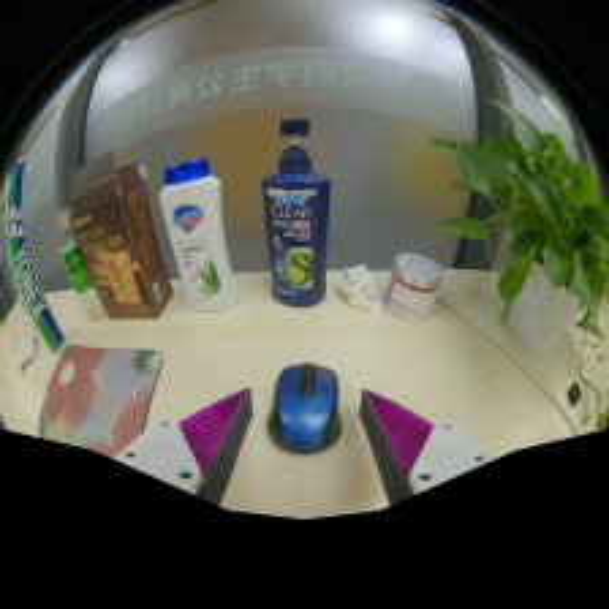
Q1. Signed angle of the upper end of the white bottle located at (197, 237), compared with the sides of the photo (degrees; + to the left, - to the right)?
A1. 12

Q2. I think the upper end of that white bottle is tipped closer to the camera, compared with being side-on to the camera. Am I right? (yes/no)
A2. Yes.

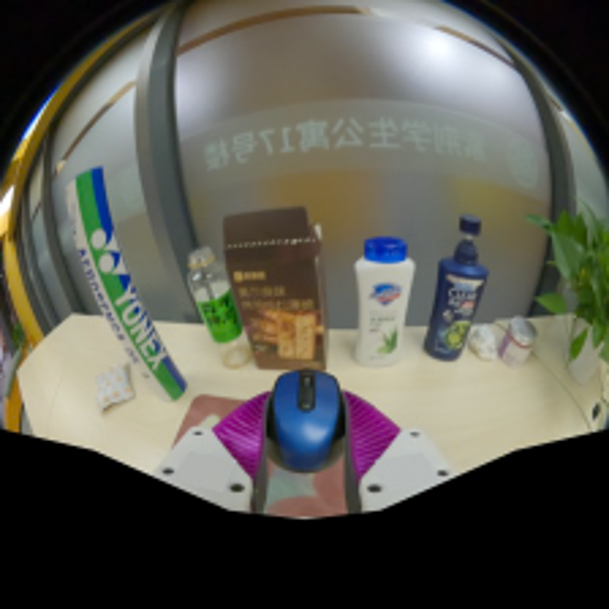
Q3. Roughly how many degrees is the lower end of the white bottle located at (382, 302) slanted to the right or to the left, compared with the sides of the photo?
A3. 6° left.

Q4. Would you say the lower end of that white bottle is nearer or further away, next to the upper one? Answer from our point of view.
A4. Further away.

